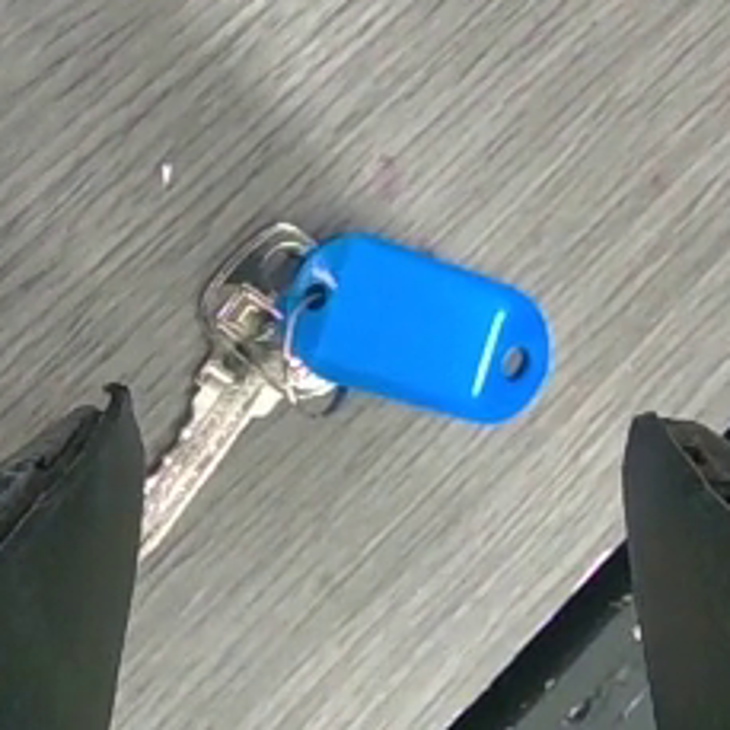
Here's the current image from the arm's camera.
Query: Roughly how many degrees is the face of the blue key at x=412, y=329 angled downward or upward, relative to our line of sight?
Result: Downward by 11°.
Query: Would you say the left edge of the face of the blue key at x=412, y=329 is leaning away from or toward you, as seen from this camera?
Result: Toward me.
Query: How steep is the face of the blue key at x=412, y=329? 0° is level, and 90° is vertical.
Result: 5°.
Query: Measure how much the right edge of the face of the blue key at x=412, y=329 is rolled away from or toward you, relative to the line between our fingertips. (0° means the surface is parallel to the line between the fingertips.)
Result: Away from me by 28°.
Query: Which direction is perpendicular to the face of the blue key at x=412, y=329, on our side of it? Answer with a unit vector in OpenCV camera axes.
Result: x=0.44, y=0.20, z=-0.88
